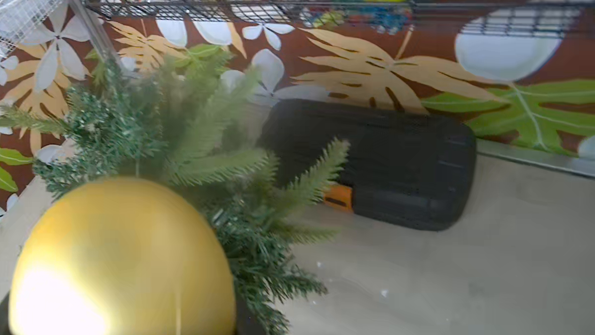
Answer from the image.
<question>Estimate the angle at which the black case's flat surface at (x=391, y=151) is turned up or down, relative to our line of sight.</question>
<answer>37 degrees up</answer>
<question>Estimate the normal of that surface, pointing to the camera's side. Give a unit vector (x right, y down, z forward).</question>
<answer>(-0.09, -0.57, -0.82)</answer>
